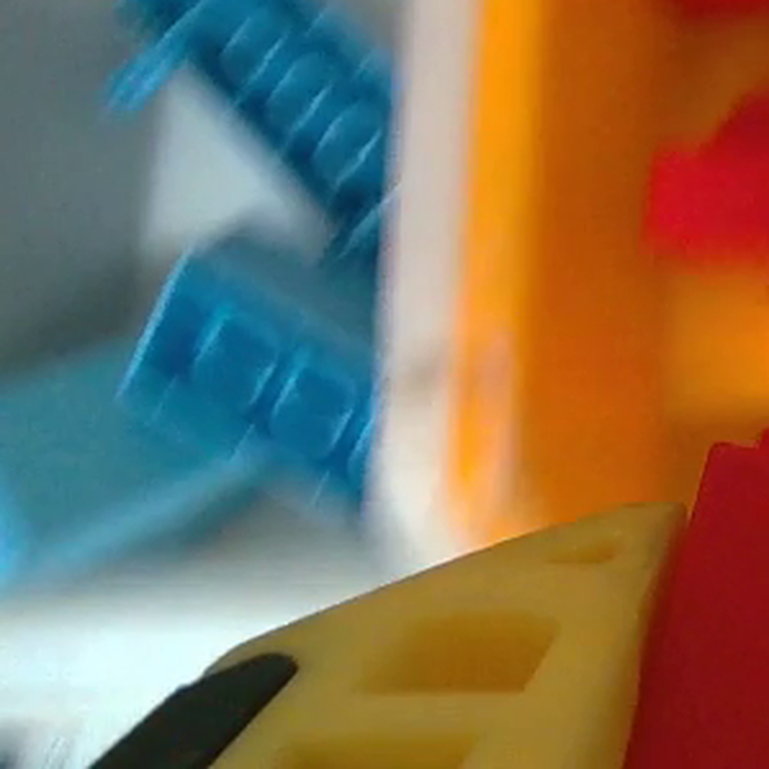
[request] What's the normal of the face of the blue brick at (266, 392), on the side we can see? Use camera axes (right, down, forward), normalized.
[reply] x=-0.45, y=0.37, z=-0.81
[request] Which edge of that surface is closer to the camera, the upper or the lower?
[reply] the upper edge
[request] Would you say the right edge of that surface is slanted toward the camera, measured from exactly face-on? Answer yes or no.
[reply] yes
